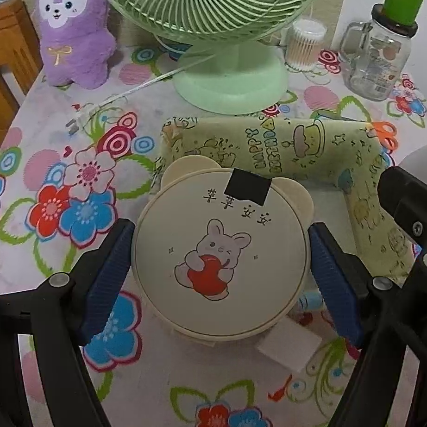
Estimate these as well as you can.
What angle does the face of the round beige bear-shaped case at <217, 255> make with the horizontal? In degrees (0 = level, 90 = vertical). 8°
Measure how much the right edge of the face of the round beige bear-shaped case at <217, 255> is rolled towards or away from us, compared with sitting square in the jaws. Towards us by 1°
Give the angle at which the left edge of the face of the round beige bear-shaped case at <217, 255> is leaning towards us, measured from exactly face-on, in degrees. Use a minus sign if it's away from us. 0
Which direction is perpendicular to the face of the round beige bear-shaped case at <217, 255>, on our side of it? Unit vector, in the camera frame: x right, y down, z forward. x=-0.01, y=-0.26, z=-0.97
